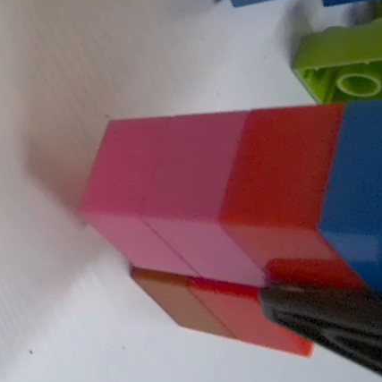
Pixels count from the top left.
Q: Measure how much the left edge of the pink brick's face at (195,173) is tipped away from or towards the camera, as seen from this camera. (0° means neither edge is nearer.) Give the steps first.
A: Normal (right, down, forward): (-0.41, -0.46, -0.78)
Result: 28° away.
